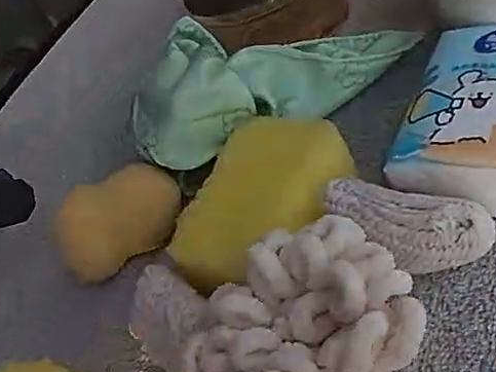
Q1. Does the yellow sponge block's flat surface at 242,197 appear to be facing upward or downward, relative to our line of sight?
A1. Upward.

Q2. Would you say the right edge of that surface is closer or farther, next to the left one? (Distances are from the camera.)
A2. Closer.

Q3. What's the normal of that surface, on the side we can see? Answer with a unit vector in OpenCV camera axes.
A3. [-0.55, -0.61, -0.56]

